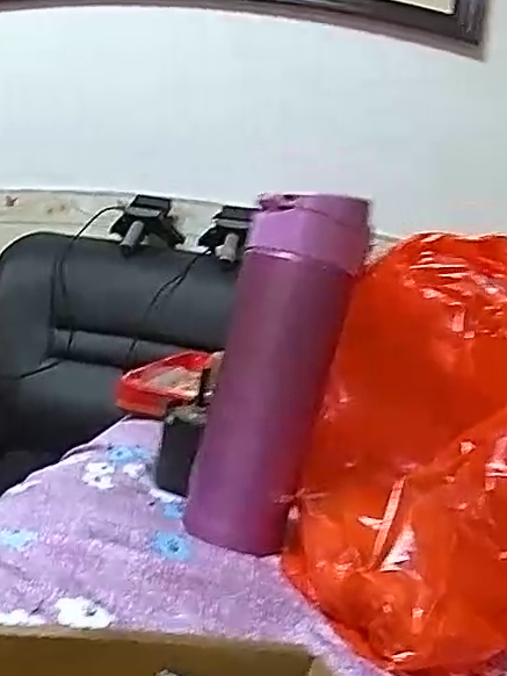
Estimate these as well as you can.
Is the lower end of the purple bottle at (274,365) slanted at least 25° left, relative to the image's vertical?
No
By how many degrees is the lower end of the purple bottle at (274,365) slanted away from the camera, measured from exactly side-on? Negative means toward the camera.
2
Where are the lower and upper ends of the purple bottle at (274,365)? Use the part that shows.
(230,549) and (315,185)
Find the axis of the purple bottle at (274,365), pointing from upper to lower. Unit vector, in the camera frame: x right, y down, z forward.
x=-0.22, y=0.97, z=0.00
